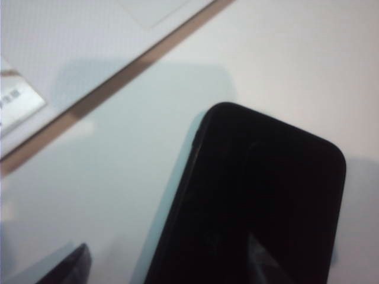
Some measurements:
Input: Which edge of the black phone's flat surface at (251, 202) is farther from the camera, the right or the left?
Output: right
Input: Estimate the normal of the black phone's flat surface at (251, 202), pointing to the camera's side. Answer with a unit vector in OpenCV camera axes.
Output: [0.21, -0.17, -0.96]
